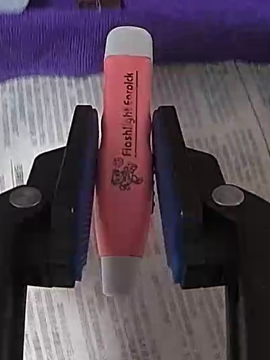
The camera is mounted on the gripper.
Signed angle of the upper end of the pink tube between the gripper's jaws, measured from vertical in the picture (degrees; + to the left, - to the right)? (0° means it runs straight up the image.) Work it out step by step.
Ends: upper 131,26; lower 119,295
Result: -3
